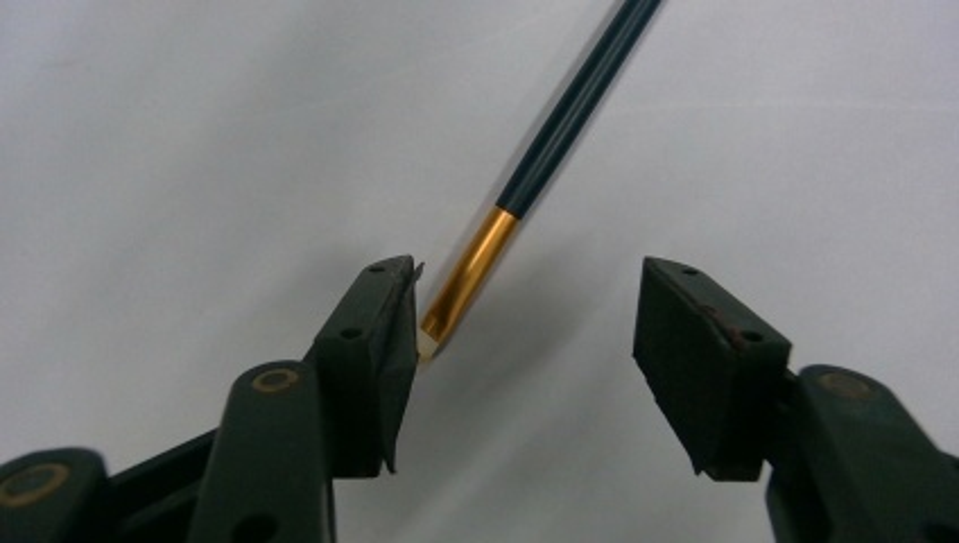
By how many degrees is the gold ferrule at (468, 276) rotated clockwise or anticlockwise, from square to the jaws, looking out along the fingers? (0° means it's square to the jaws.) clockwise by 31 degrees
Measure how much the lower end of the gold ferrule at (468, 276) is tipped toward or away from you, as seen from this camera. away by 7 degrees
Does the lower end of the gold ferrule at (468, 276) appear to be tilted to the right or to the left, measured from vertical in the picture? left
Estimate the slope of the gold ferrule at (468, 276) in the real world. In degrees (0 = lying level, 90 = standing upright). 2 degrees
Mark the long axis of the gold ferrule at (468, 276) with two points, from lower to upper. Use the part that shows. (430, 339) and (506, 213)
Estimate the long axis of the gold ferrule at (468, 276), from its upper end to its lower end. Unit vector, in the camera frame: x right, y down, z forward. (-0.51, 0.85, 0.09)
